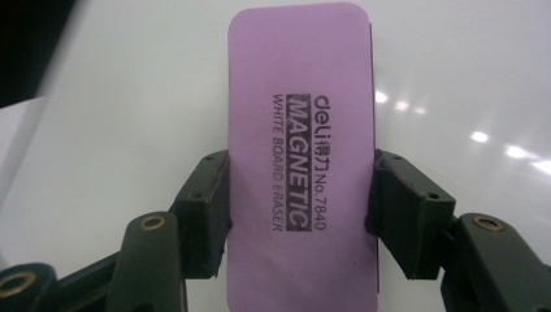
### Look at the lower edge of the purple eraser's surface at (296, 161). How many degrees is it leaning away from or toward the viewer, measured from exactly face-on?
away by 2°

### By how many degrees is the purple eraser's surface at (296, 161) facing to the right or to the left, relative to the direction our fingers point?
left by 6°

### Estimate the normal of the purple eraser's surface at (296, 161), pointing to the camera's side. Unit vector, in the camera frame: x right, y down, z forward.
(-0.08, 0.02, -1.00)

